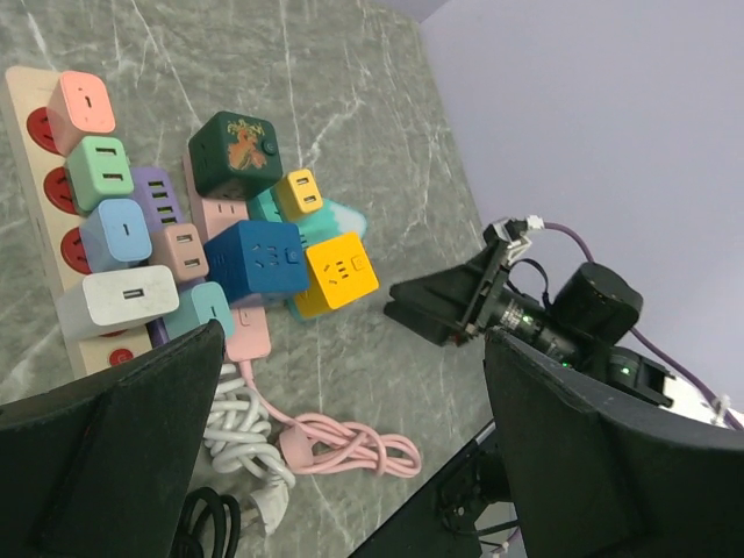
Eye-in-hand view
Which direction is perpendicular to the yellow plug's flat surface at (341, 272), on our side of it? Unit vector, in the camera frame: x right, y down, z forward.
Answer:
x=0.55, y=-0.19, z=-0.81
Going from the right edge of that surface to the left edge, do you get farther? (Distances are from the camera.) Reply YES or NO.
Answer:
NO
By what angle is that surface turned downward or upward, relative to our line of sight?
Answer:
Up by 14 degrees
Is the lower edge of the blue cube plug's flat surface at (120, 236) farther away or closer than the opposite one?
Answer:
Closer
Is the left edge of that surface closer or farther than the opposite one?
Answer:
Closer
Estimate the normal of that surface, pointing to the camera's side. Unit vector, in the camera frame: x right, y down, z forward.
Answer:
x=0.73, y=-0.26, z=-0.63
